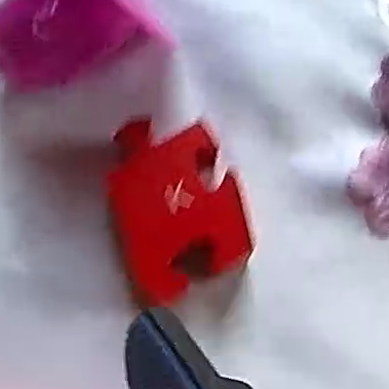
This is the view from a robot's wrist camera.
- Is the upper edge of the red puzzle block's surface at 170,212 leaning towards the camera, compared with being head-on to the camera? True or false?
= False.
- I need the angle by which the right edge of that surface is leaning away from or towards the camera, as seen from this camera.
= 0 degrees.
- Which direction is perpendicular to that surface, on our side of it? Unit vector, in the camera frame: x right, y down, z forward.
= x=0.03, y=-0.29, z=-0.96
